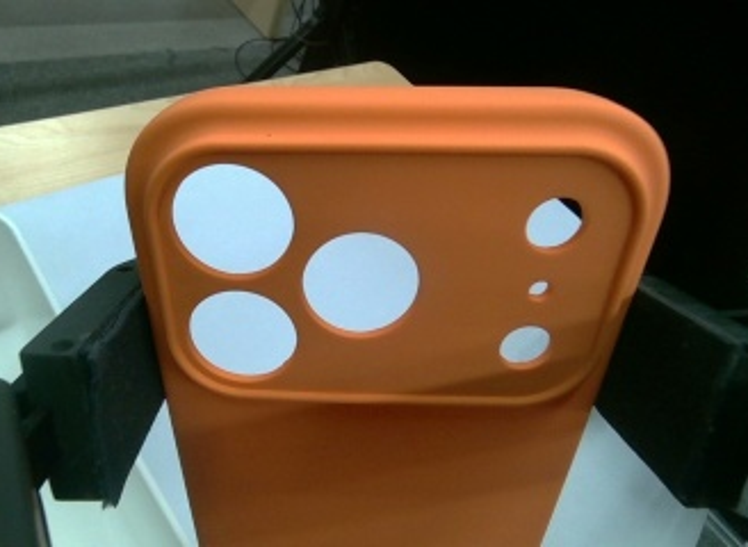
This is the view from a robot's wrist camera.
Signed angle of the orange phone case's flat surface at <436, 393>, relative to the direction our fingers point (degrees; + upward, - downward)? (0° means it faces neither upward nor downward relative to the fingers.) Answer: -8
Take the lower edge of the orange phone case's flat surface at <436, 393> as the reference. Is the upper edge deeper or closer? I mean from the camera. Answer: Closer
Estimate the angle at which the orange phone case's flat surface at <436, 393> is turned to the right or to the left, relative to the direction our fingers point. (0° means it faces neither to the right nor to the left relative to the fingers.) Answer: 2 degrees left
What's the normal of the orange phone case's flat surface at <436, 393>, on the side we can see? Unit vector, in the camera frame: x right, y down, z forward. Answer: (0.07, 0.44, -0.90)
